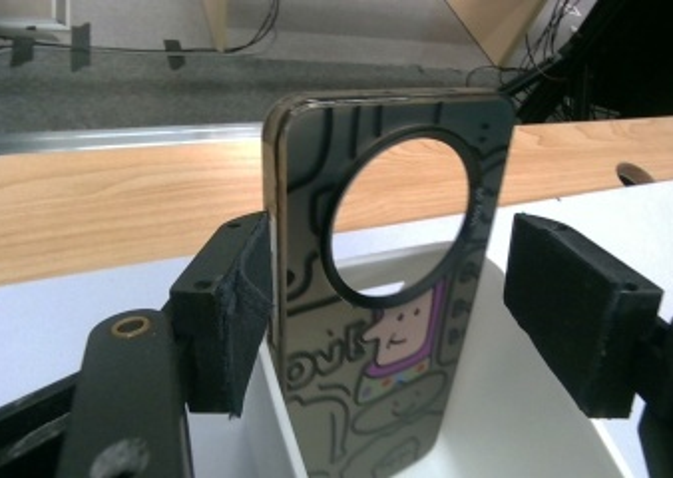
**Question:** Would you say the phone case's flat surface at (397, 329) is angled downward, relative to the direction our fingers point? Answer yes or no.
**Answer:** Yes.

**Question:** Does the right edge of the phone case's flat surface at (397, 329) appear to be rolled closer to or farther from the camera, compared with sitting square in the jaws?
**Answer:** Farther.

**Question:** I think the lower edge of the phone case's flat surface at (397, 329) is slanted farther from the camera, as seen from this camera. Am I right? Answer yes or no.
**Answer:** Yes.

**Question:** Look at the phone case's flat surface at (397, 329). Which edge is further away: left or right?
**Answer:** The right edge.

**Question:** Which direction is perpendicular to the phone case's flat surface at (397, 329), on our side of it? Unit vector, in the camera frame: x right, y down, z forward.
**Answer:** x=0.49, y=0.43, z=-0.76

